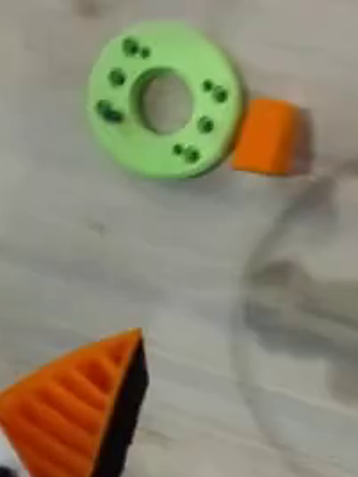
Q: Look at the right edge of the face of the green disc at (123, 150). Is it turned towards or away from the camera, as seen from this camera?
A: Towards the camera
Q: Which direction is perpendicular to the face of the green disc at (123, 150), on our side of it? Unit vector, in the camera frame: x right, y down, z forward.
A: [-0.25, 0.07, -0.96]
